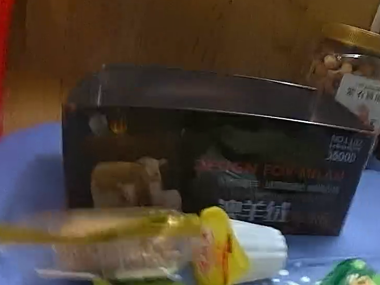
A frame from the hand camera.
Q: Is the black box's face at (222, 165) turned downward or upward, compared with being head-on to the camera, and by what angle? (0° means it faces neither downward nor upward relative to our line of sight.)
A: 24 deg down.
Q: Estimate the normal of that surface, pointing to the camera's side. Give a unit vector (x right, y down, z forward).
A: (0.06, 0.34, -0.94)
